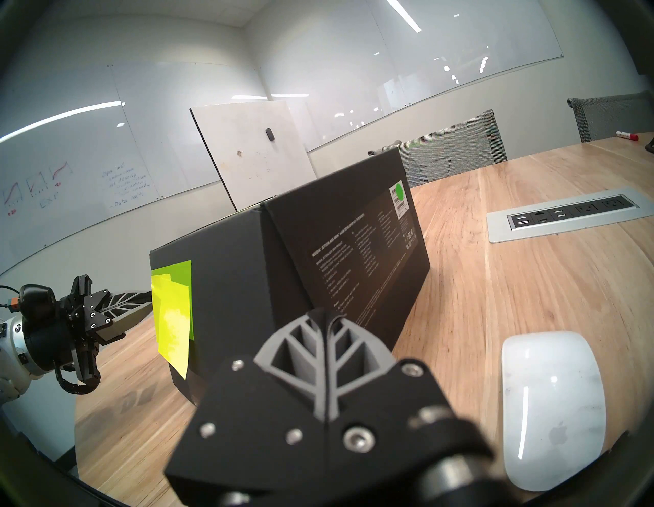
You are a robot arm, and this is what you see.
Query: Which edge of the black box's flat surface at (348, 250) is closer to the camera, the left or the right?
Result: The left edge.
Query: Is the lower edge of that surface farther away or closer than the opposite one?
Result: Closer.
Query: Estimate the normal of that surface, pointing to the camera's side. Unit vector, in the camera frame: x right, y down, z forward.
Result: [0.76, -0.11, -0.64]
